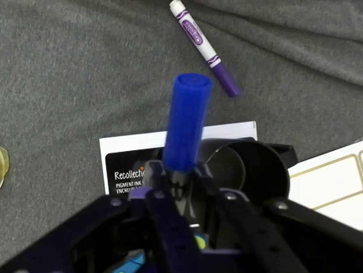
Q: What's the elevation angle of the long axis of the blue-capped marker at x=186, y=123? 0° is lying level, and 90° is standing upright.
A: 28 deg
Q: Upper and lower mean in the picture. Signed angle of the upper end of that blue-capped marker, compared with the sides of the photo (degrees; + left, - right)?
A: -9
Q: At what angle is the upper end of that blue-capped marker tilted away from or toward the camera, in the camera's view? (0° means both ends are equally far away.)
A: toward the camera by 26 deg
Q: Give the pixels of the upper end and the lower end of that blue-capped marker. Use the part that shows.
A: x=194, y=73 and x=178, y=172
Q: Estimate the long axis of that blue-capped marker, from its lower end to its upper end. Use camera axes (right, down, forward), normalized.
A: [0.13, -0.87, -0.47]
